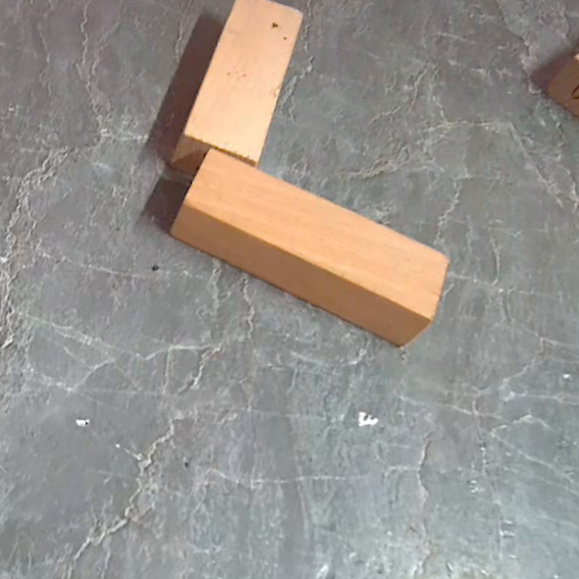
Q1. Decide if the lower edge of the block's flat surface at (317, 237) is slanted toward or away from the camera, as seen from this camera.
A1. toward

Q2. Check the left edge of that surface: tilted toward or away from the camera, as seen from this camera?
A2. toward

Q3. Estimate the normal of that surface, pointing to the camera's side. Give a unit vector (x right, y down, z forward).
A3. (0.40, -0.54, -0.74)

